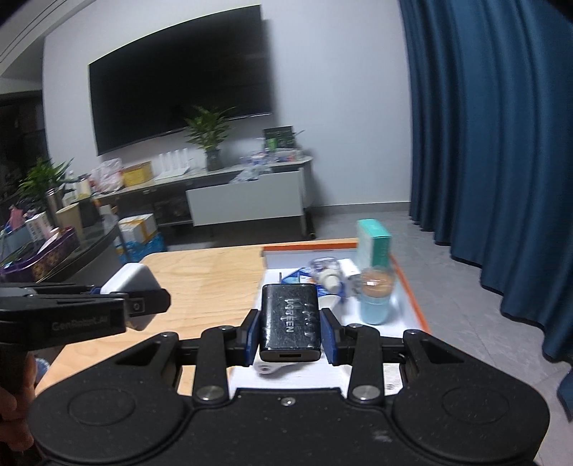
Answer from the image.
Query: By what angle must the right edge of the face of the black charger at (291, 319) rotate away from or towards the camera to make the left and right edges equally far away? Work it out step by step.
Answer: Normal (right, down, forward): (-0.01, -0.75, -0.66)
Result: 0 degrees
